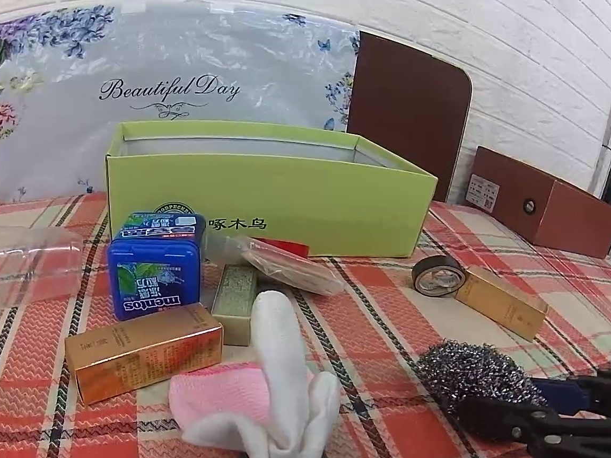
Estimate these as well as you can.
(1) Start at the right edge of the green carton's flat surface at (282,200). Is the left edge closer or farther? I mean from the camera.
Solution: closer
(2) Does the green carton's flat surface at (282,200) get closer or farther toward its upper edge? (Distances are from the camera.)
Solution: closer
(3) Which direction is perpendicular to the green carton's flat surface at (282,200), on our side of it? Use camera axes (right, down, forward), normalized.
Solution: x=0.34, y=0.44, z=-0.83
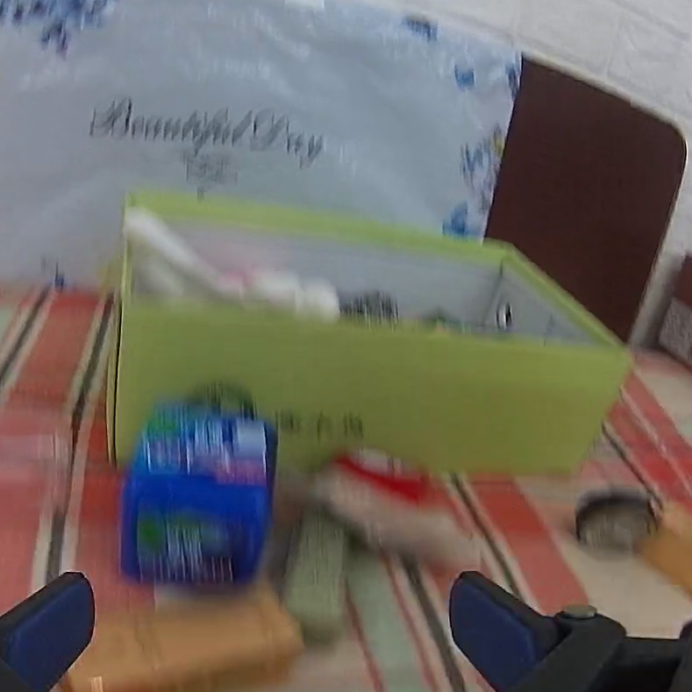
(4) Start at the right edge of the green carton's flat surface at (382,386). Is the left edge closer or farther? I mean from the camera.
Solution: closer
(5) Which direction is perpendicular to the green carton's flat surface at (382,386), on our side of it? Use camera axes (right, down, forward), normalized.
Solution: x=0.27, y=0.51, z=-0.82
